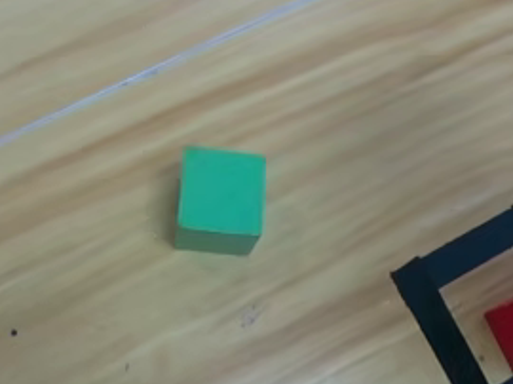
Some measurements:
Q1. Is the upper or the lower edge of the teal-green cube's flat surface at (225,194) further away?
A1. upper

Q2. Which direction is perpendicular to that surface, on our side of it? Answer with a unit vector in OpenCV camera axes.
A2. (0.15, -0.31, -0.94)

